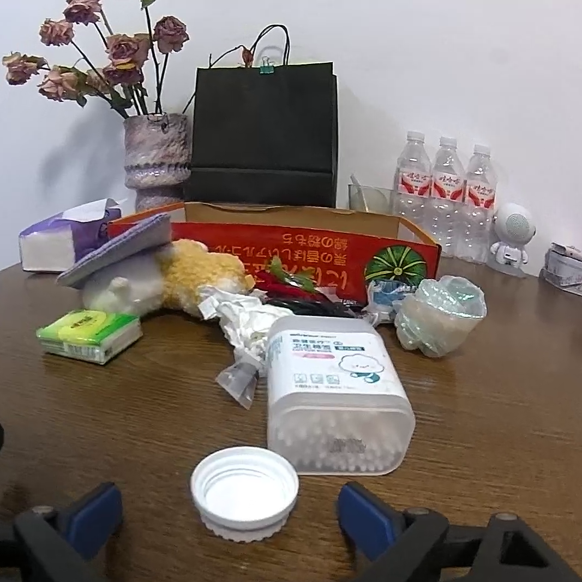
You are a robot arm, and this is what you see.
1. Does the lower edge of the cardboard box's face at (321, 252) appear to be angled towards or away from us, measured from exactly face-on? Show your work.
Normal (right, down, forward): (-0.10, 0.32, -0.94)
Result: Away
